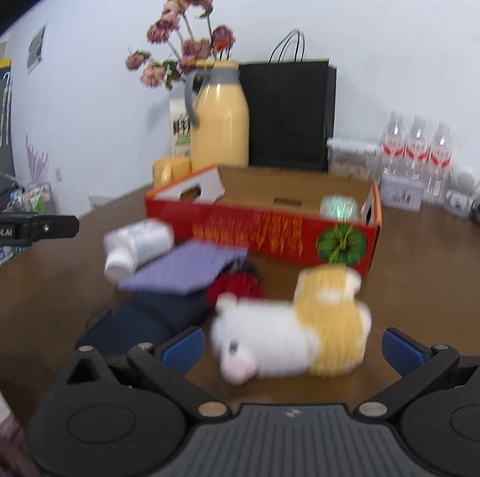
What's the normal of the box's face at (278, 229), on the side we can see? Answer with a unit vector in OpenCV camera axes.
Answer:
x=-0.40, y=0.45, z=-0.80
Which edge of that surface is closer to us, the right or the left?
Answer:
Right
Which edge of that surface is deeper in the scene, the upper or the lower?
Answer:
Lower
